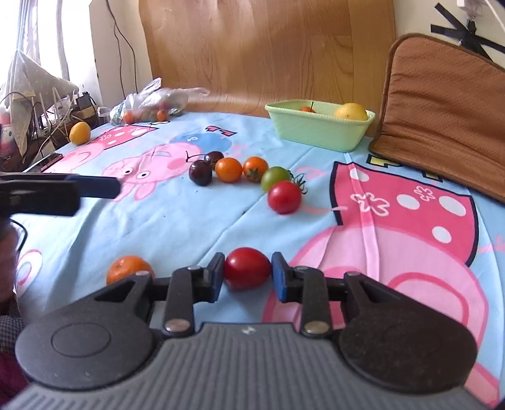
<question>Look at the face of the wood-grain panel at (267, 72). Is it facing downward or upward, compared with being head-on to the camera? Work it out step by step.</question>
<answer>Normal (right, down, forward): (-0.55, 0.57, -0.62)
Result: Down.</answer>
